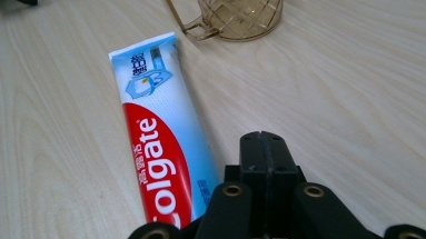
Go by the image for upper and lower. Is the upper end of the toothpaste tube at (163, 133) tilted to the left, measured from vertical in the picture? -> Yes.
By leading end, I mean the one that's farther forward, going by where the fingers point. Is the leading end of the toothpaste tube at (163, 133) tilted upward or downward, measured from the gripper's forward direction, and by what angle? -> 37° up.
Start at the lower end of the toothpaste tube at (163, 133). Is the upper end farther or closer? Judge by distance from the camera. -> Farther.
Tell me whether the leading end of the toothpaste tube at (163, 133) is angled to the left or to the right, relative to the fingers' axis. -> Left.
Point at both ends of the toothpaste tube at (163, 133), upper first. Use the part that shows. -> (135, 37) and (190, 224)
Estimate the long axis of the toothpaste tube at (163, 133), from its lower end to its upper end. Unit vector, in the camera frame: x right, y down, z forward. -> (-0.33, -0.72, 0.62)
